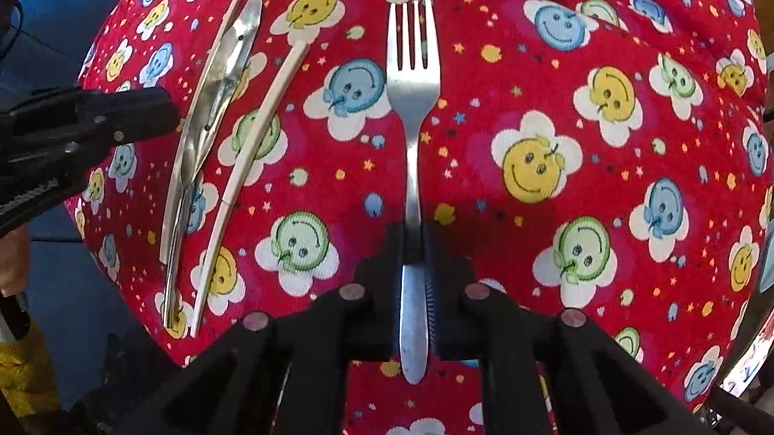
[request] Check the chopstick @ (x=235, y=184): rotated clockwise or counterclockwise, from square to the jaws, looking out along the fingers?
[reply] CW
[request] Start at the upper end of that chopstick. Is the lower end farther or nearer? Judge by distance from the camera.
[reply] farther
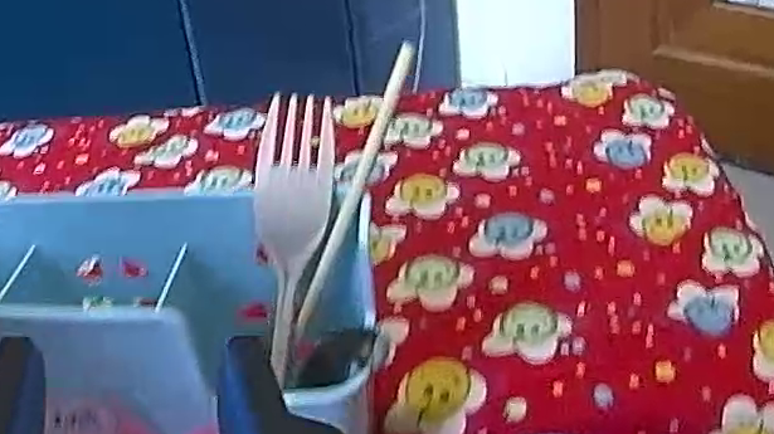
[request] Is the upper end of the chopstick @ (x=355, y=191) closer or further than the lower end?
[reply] closer
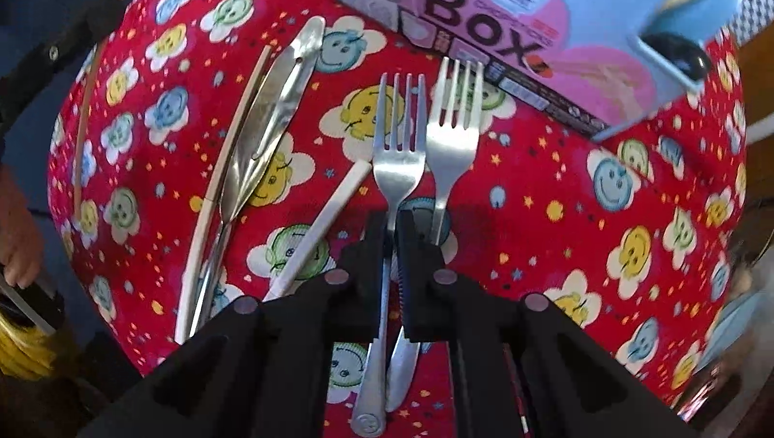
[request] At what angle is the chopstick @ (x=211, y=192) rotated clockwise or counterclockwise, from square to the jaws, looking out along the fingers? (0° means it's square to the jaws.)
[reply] 19 deg CW
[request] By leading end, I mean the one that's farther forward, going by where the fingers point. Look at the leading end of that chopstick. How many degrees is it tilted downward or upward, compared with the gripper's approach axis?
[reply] 61 deg up
